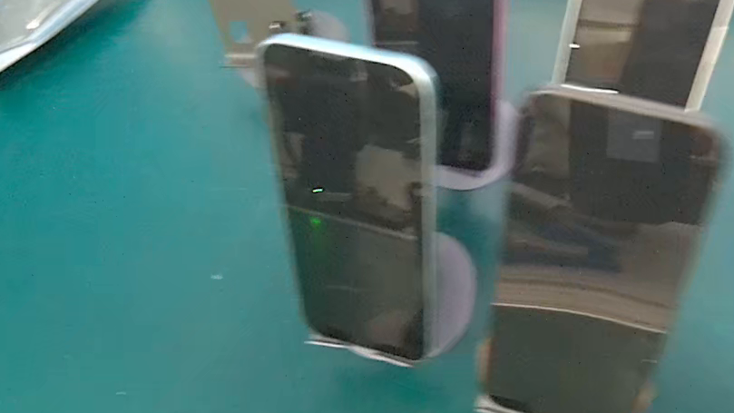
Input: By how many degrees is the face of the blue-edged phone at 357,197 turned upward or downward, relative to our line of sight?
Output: downward by 34°
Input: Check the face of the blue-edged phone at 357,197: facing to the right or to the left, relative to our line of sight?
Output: to the left
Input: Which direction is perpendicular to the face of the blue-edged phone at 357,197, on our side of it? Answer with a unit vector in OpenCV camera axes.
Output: [-0.42, 0.52, -0.75]
